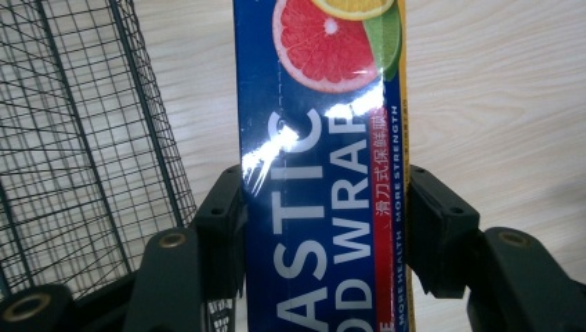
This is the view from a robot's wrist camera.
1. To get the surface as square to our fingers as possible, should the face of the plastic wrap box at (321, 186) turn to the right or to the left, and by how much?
turn it right by 1°
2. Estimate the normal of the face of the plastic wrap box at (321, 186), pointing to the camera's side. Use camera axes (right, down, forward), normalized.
x=-0.01, y=-0.02, z=-1.00
